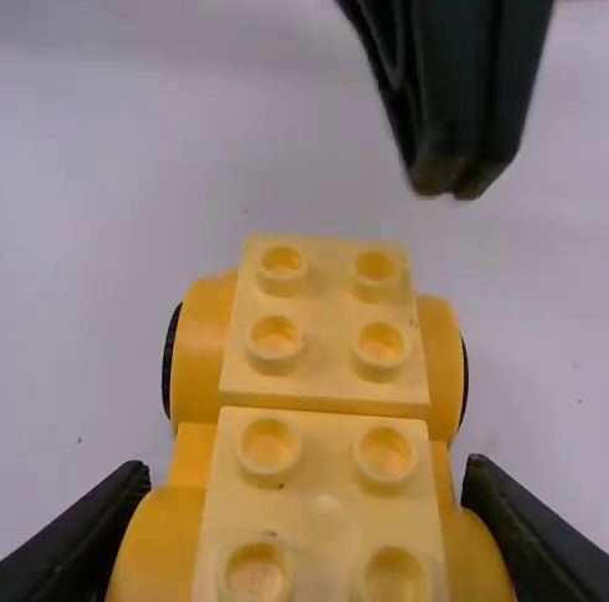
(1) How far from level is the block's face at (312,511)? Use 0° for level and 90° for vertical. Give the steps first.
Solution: Normal (right, down, forward): [0.05, -0.63, -0.77]
Up: [0.09, -0.65, -0.75]
Result: 3 degrees
